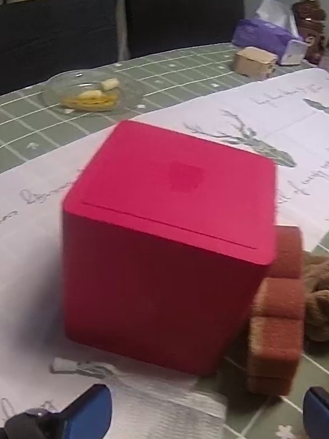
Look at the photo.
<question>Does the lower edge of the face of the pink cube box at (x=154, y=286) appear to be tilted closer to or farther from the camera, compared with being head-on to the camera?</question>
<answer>farther</answer>
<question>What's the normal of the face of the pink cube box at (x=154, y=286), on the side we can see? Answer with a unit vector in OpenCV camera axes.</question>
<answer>[-0.23, 0.58, -0.78]</answer>
